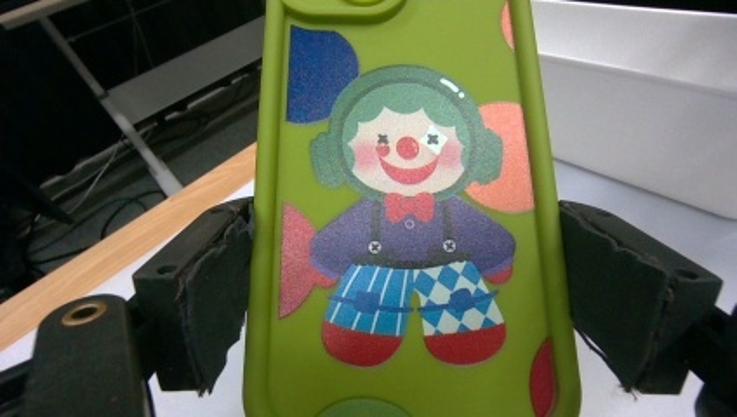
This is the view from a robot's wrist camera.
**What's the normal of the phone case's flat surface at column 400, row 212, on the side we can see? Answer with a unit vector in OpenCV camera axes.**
(0.01, -0.22, -0.97)

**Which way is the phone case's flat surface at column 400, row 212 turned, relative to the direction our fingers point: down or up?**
Up

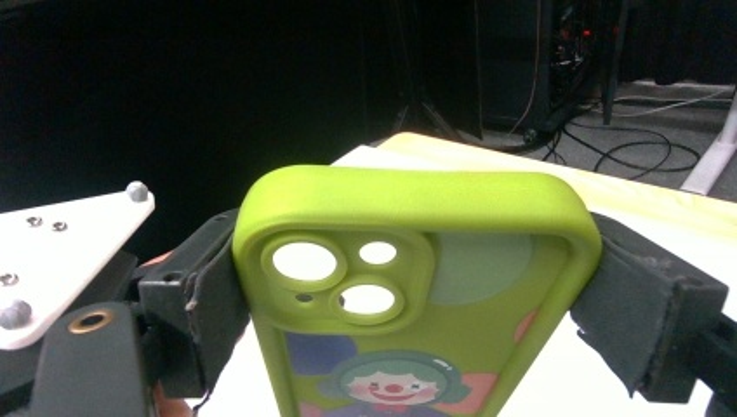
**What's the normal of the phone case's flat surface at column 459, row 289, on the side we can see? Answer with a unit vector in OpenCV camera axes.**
(0.02, 0.60, -0.80)

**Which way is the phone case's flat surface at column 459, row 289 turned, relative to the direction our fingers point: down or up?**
Down

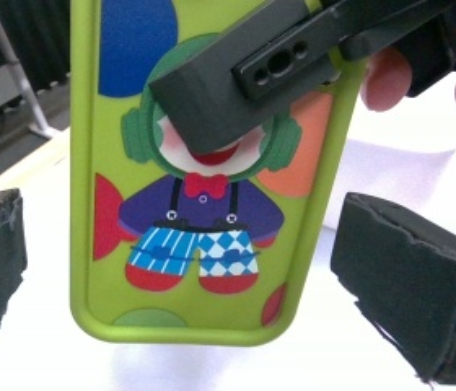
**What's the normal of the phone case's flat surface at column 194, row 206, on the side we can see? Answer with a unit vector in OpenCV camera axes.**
(0.21, 0.36, -0.91)

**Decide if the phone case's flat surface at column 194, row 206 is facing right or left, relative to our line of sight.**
Right

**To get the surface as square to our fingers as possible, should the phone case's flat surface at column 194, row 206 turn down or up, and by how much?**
Turn it 4 deg up

